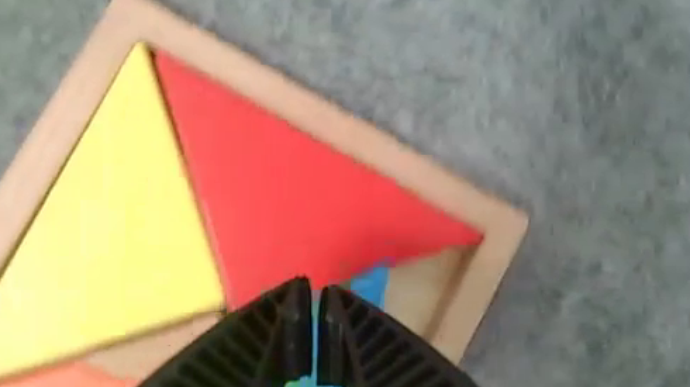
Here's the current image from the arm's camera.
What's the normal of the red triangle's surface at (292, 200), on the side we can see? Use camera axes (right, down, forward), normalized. [0.14, -0.03, -0.99]
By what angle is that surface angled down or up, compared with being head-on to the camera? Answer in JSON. {"direction": "up", "degrees": 1}
